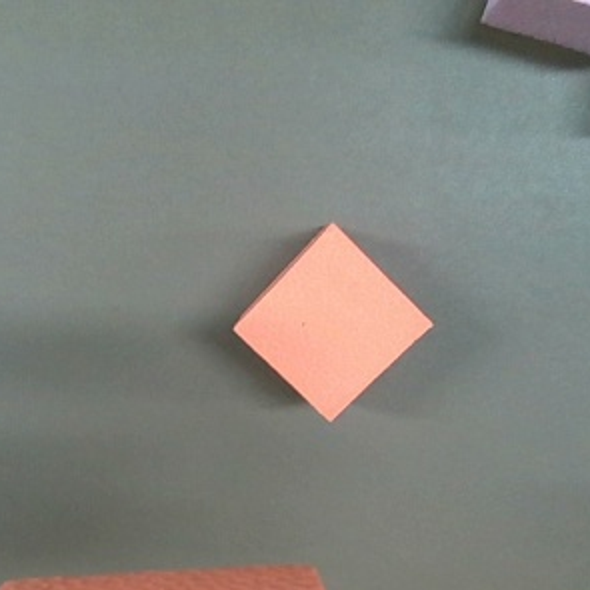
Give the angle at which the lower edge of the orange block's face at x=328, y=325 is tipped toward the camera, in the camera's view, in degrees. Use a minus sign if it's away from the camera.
-7
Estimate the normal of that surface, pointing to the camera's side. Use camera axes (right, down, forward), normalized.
(-0.02, 0.08, -1.00)
